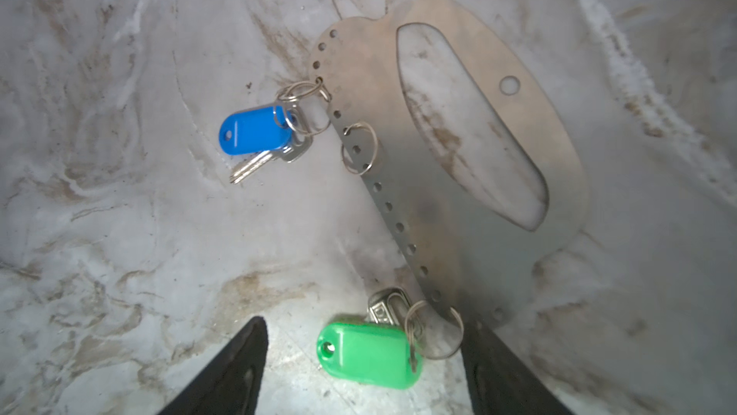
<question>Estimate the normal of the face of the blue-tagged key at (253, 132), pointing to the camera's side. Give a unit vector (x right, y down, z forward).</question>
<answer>x=-0.33, y=0.06, z=-0.94</answer>
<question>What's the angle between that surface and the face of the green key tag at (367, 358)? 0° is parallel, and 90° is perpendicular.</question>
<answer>6°</answer>
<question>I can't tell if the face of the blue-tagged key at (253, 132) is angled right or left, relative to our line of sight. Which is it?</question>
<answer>Left</answer>
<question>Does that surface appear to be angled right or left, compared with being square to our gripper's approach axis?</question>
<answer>Left</answer>
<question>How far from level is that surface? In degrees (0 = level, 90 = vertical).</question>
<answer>6°</answer>
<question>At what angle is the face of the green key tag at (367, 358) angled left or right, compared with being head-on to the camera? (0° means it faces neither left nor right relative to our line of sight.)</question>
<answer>Left by 16°</answer>
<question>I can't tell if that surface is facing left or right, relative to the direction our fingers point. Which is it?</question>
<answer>Left</answer>
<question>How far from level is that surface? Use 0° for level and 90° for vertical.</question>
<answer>0°</answer>
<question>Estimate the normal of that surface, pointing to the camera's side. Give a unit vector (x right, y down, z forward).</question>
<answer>x=-0.24, y=0.00, z=-0.97</answer>
